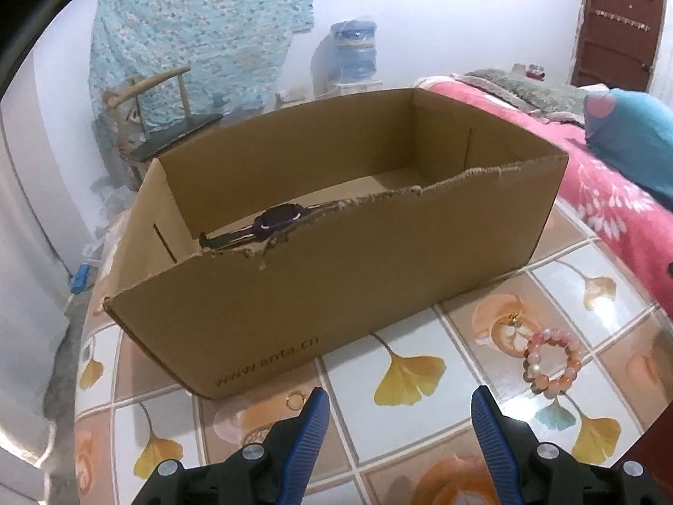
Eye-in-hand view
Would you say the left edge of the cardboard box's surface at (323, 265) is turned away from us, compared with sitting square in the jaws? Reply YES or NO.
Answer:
NO
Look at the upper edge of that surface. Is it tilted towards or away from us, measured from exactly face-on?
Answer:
towards
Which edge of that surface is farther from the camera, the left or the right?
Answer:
right
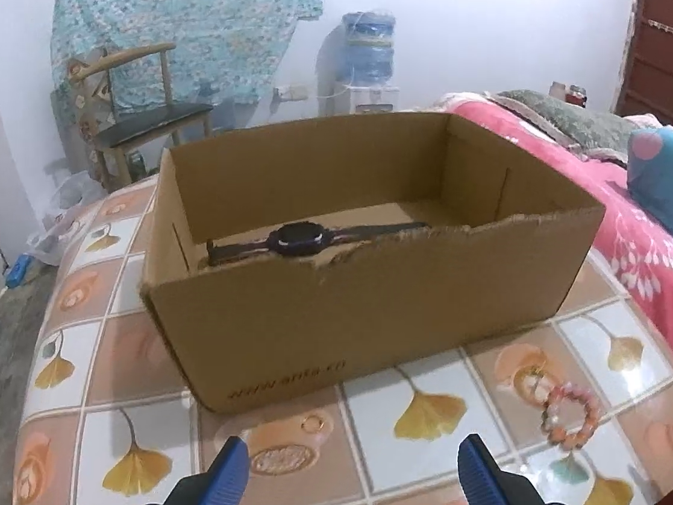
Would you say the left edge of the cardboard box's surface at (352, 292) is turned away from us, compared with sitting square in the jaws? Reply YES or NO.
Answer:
NO
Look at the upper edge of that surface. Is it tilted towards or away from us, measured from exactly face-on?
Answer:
towards
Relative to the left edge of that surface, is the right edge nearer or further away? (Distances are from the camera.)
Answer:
further away
